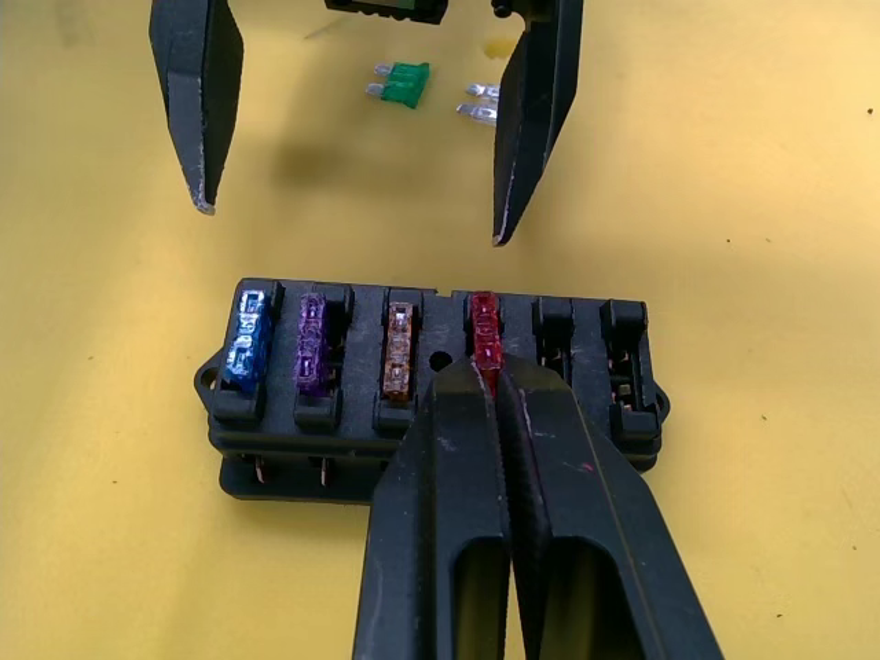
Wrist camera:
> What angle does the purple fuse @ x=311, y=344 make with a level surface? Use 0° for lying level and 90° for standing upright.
0 degrees
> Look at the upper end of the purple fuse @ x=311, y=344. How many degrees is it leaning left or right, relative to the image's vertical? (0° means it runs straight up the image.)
right by 1 degree
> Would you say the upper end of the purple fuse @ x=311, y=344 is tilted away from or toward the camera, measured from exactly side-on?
away from the camera
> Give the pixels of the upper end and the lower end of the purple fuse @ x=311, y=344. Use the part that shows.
x=312, y=293 and x=311, y=395
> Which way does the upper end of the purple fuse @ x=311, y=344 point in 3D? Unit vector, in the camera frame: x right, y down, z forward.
[-0.08, -0.91, 0.41]
